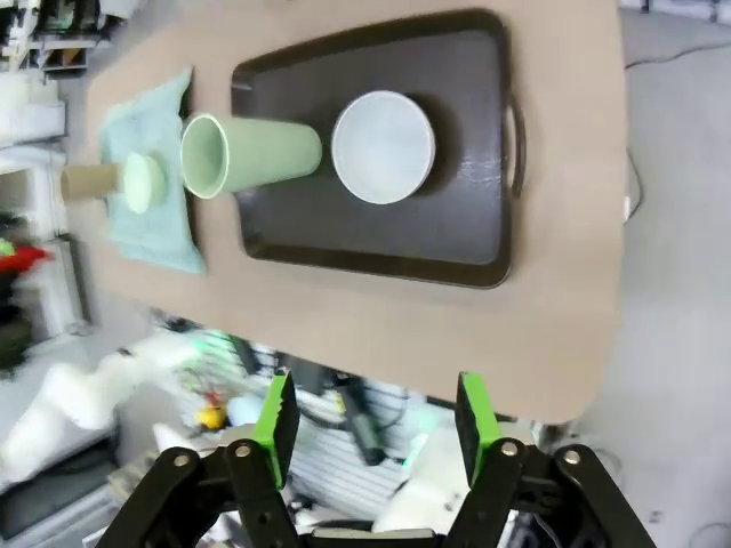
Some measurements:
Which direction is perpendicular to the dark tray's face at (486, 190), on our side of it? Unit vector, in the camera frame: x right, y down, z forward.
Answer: x=-0.53, y=0.25, z=-0.81
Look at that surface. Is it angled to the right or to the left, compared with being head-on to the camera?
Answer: To the left.
